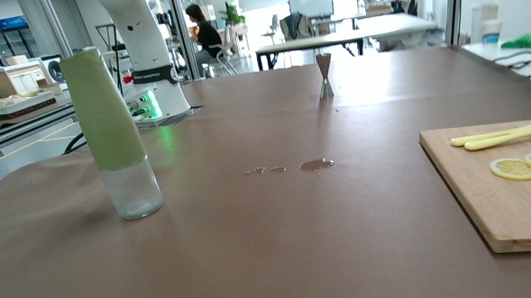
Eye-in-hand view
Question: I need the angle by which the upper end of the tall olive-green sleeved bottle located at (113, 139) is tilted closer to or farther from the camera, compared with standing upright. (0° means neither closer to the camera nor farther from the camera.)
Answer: Farther by 2°.

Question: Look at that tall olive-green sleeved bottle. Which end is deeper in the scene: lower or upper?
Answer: Lower.

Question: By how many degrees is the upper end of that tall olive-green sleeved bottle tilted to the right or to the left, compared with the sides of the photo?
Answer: Left by 22°.

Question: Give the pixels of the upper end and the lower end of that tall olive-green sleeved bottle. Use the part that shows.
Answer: (77, 50) and (144, 216)

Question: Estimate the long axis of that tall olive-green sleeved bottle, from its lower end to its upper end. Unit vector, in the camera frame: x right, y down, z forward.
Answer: (-0.18, -0.93, -0.32)

